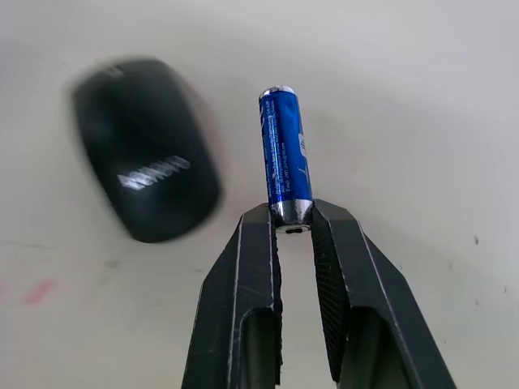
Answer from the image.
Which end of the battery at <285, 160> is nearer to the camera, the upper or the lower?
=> lower
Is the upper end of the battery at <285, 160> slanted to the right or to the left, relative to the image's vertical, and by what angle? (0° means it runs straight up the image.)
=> left by 6 deg
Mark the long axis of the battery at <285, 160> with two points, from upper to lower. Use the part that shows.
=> <276, 86> and <293, 232>
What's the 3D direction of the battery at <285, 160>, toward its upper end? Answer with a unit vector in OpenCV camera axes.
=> (-0.08, -0.95, 0.31)
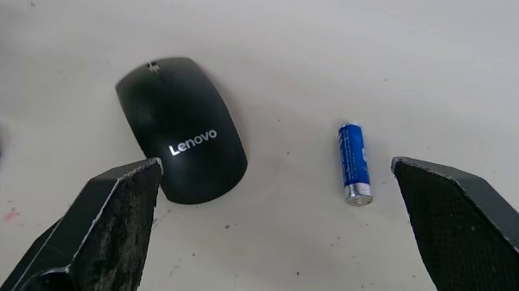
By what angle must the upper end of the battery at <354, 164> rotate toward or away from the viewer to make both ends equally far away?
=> turn it toward the viewer by 30 deg
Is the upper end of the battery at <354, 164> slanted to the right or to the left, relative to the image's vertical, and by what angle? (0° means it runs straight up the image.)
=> left by 8 deg
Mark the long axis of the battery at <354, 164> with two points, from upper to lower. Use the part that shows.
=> <347, 123> and <360, 205>
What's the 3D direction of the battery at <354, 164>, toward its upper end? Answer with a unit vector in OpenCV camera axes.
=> (0.02, -0.83, 0.55)
